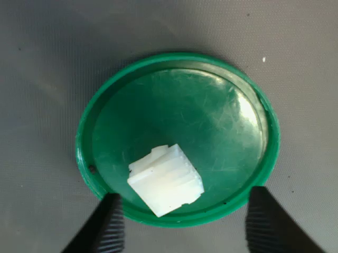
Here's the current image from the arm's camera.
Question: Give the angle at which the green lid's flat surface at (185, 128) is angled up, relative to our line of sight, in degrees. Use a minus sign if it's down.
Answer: -29

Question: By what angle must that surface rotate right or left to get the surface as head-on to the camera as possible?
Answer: turn it left by 6 deg

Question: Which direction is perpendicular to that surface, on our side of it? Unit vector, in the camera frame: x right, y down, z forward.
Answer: x=0.05, y=0.48, z=-0.88

